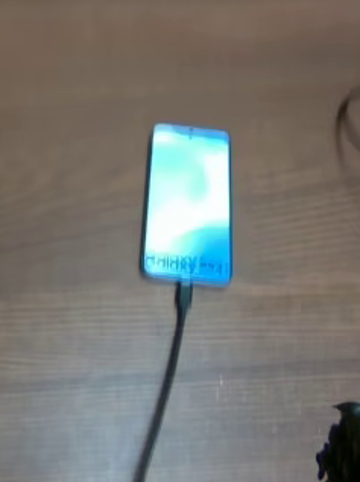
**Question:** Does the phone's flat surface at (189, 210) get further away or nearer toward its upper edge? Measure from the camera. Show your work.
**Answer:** Normal (right, down, forward): (0.22, -0.49, -0.84)
Result: Further away

